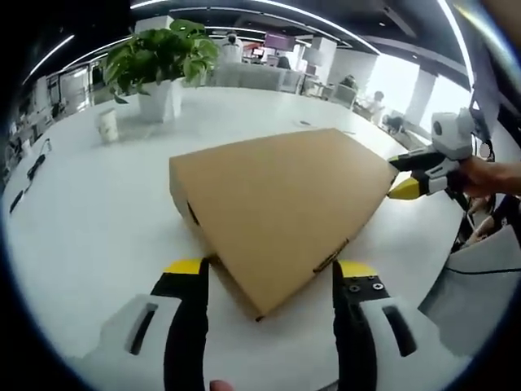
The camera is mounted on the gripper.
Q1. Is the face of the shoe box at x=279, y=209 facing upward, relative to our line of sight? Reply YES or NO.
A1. YES

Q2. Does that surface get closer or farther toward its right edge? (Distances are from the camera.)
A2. Farther.

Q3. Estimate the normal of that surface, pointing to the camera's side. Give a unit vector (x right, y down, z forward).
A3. x=0.18, y=-0.68, z=-0.71

